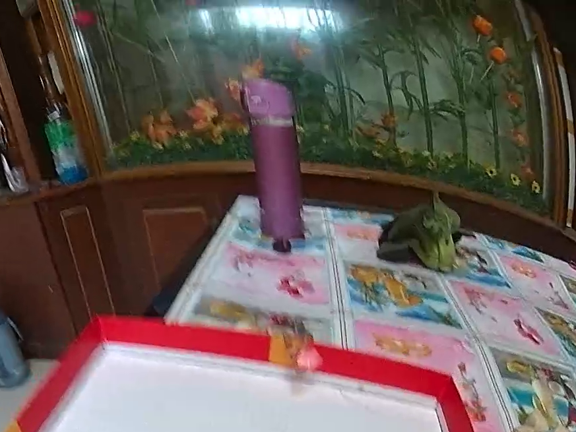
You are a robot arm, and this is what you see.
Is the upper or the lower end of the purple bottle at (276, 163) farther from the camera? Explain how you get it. Ends: lower (285, 252); upper (259, 77)
Axis, upper to lower (right, down, forward): x=0.03, y=0.96, z=0.26
Result: lower
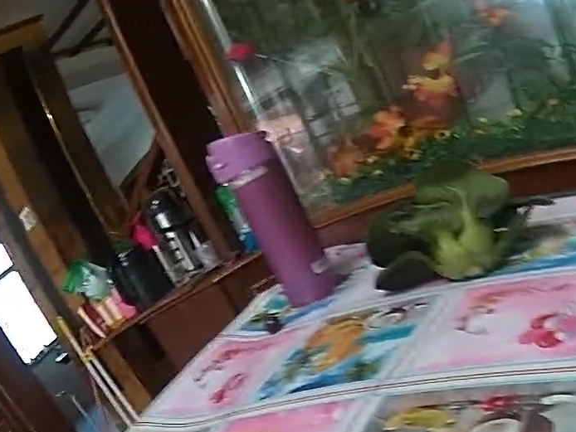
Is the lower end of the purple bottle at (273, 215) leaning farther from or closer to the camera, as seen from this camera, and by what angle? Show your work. Ends: lower (320, 299); upper (228, 132)
Axis, upper to lower (right, down, forward): x=0.47, y=0.88, z=0.07
Result: 3° farther
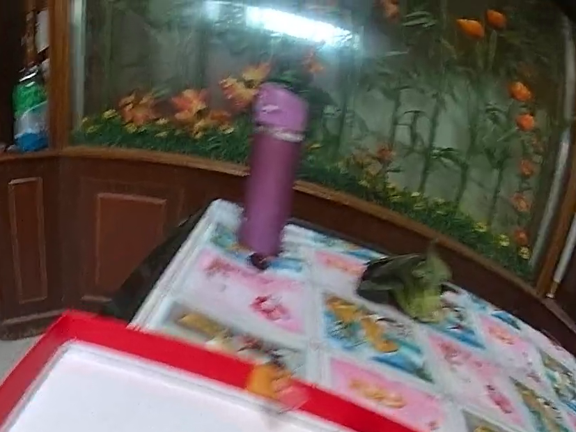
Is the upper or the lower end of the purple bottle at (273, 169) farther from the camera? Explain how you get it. Ends: lower (259, 255); upper (282, 84)
Axis, upper to lower (right, down, forward): x=-0.22, y=0.94, z=0.25
Result: lower
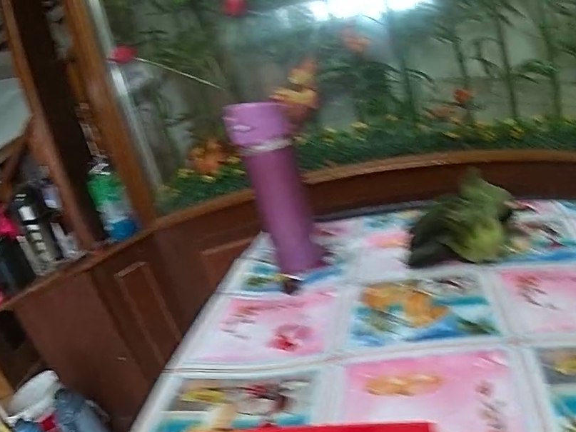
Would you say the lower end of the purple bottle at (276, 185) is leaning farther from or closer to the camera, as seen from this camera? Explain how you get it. Ends: lower (302, 274); upper (251, 98)
Axis, upper to lower (right, down, forward): x=0.27, y=0.94, z=0.23
Result: farther
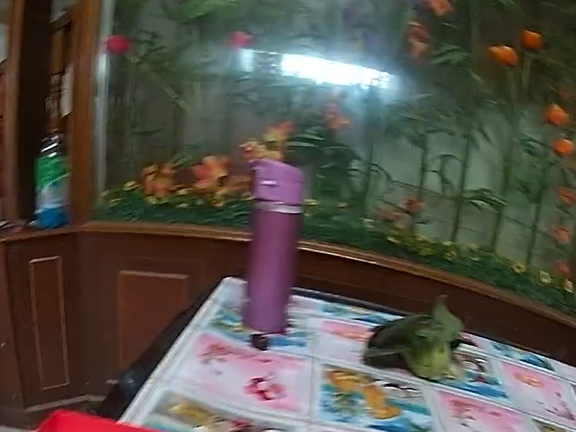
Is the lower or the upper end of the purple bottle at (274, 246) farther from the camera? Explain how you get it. Ends: lower (264, 333); upper (282, 161)
Axis, upper to lower (right, down, forward): x=-0.12, y=0.98, z=0.13
Result: lower
